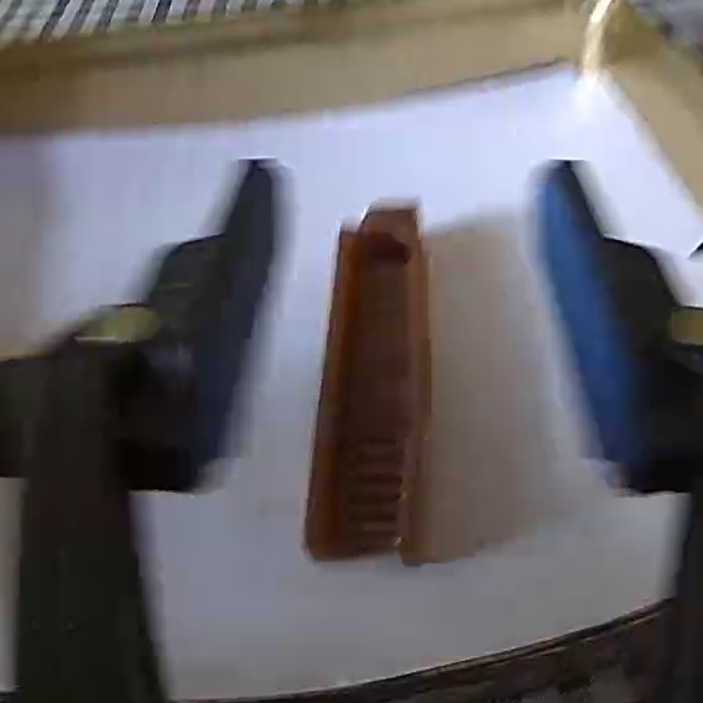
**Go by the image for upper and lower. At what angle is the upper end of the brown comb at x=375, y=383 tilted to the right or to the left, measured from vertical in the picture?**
2° right

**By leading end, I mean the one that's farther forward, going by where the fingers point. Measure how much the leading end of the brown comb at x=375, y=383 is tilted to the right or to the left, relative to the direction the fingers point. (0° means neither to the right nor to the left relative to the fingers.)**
1° right

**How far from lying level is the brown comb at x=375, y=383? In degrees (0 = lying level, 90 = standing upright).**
1°

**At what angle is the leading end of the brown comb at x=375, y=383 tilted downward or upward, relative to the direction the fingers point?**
15° up

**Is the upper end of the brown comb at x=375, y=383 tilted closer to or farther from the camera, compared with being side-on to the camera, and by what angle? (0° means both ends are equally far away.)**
32° farther

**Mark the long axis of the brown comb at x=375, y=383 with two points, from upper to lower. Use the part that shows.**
x=383, y=199 and x=367, y=564

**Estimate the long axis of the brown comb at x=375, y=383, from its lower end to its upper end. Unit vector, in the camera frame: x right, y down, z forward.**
(0.06, -0.84, 0.53)

